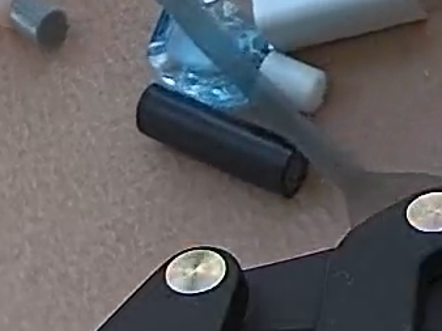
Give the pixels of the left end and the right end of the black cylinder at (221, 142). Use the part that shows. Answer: (137, 103) and (307, 178)
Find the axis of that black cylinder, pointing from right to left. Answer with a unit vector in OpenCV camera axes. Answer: [-0.82, -0.33, 0.47]
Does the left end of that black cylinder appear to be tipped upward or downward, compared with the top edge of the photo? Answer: Upward.
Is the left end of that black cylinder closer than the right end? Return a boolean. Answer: False
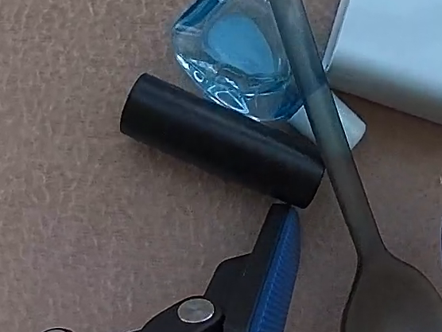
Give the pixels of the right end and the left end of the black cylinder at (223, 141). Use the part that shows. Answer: (321, 179) and (125, 100)
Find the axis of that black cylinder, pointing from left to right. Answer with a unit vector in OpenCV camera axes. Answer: [0.93, 0.36, -0.01]
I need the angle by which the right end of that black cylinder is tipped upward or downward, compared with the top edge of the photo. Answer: 22 degrees downward.
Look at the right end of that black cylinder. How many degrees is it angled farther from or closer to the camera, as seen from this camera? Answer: 2 degrees closer to the camera.
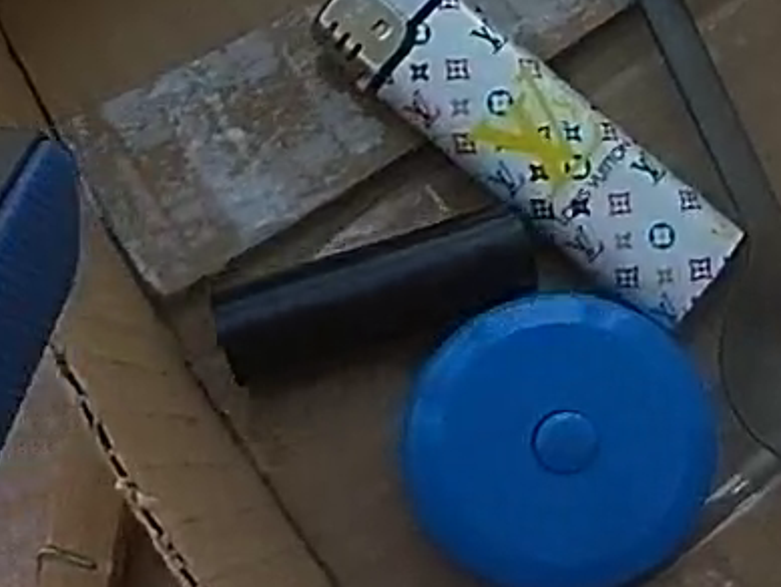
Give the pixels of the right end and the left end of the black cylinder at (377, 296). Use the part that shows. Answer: (536, 242) and (217, 345)
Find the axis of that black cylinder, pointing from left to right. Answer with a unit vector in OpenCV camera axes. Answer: [0.95, -0.32, 0.06]
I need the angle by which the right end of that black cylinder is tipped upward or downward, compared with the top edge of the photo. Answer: 18 degrees upward.
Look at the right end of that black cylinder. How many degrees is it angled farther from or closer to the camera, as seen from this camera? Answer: 3 degrees farther from the camera.
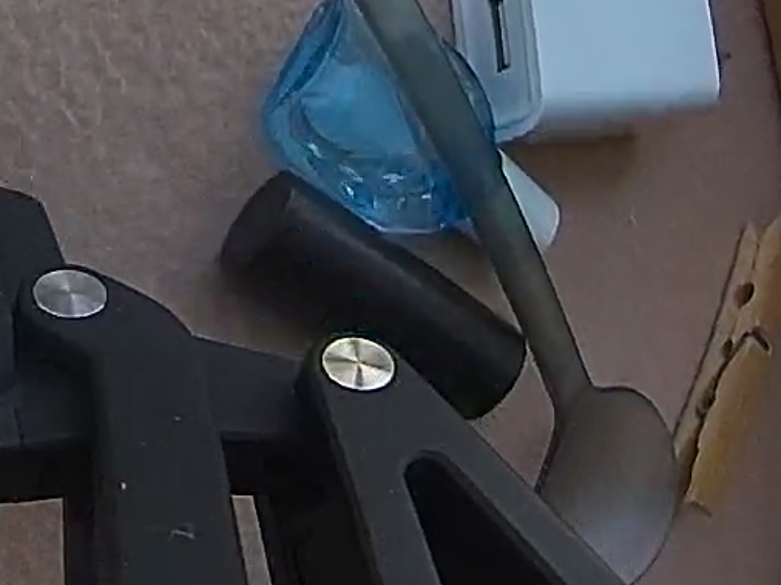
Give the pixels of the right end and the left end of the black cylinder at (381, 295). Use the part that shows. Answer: (518, 379) and (241, 207)
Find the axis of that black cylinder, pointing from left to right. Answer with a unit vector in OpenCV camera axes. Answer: [0.77, 0.49, 0.40]
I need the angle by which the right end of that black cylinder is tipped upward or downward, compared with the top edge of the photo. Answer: 32 degrees downward.
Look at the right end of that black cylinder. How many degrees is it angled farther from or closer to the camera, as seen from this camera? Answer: 24 degrees farther from the camera.
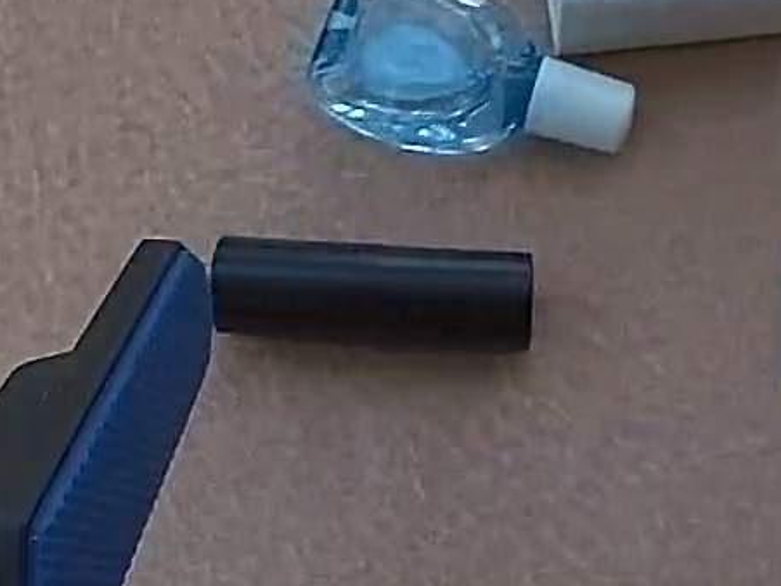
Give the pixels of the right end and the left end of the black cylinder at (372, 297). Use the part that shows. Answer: (535, 307) and (209, 282)
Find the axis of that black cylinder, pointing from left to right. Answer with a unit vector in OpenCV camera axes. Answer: [0.99, 0.07, -0.11]
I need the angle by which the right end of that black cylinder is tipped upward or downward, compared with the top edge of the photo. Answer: 4 degrees downward.
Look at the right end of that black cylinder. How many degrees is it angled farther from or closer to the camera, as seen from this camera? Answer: 7 degrees closer to the camera.
